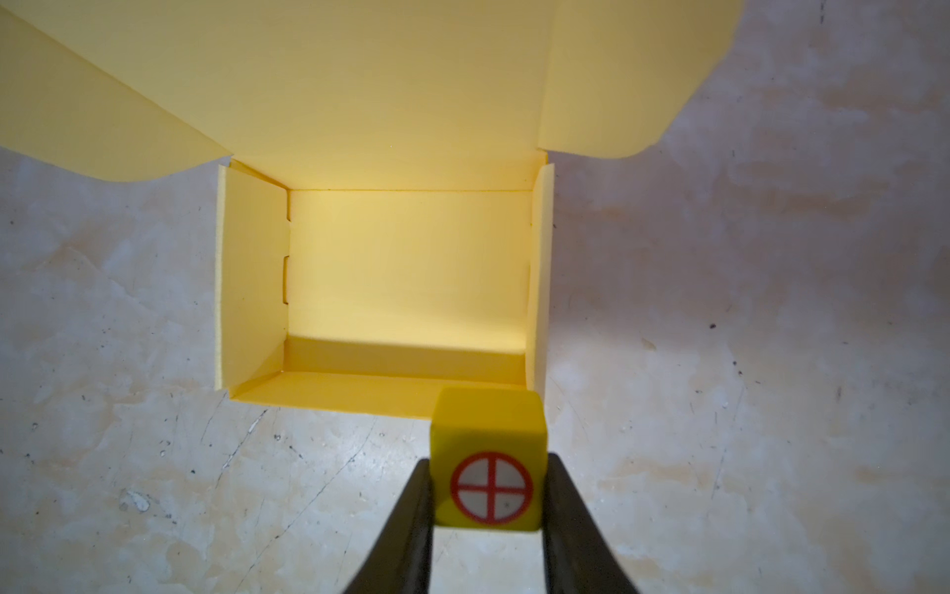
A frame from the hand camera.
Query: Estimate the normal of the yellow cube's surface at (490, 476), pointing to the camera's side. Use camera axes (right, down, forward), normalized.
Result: [-0.07, 0.15, -0.99]
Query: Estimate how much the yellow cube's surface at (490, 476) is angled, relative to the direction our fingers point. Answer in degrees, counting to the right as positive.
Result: -4
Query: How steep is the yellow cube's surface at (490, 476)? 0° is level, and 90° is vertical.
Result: 7 deg
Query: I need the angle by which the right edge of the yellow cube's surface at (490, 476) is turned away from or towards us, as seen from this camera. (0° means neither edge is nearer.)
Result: 2 deg towards
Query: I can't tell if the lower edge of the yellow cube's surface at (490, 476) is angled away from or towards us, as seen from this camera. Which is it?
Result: Away
